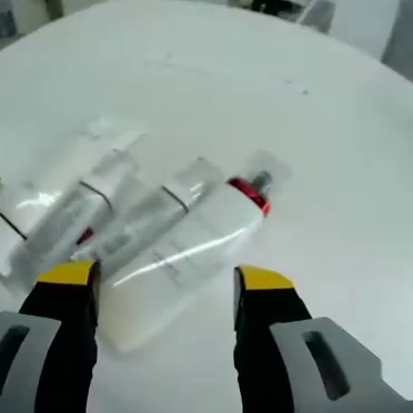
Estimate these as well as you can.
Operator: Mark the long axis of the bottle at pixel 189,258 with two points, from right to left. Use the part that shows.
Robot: 268,173 and 99,331
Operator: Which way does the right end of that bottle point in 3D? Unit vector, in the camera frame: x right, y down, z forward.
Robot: x=0.64, y=-0.61, z=0.47
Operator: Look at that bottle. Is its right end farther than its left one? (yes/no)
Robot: Yes.
